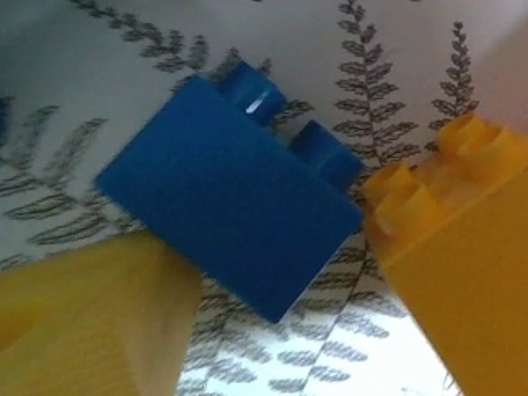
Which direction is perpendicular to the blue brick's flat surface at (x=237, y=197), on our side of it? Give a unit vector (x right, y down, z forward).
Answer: [0.00, 0.25, -0.97]
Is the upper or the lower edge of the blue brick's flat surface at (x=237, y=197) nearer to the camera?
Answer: the upper edge
